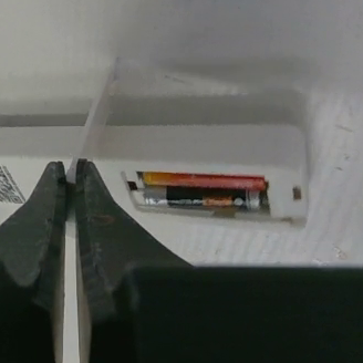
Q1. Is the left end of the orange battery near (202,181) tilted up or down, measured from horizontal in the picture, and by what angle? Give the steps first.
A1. Ends: left (142,178); right (266,183)
Result: up by 2 degrees

